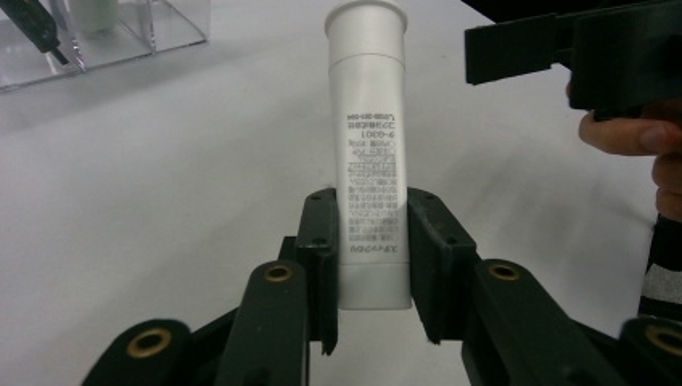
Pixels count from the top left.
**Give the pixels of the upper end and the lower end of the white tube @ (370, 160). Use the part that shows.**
(366, 0) and (374, 308)

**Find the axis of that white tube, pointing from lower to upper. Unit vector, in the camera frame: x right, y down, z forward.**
x=-0.01, y=-0.99, z=0.14

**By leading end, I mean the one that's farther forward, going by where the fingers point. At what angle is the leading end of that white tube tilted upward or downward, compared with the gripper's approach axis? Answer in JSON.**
{"direction": "up", "degrees": 64}

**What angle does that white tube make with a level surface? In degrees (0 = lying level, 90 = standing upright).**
28°

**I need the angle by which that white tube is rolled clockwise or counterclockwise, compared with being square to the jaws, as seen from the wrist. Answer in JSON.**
{"direction": "CCW", "degrees": 1}

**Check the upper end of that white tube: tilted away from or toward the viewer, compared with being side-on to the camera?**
away

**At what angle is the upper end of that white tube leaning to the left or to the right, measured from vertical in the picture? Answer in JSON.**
{"direction": "left", "degrees": 1}

